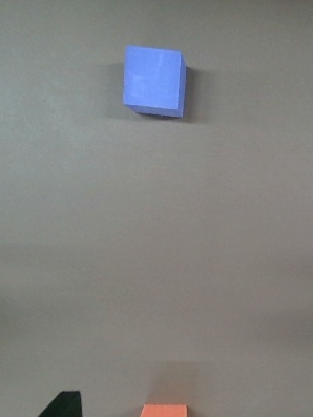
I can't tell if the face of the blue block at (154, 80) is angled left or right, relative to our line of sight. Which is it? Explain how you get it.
Normal (right, down, forward): x=-0.14, y=0.14, z=-0.98
Result: Left.
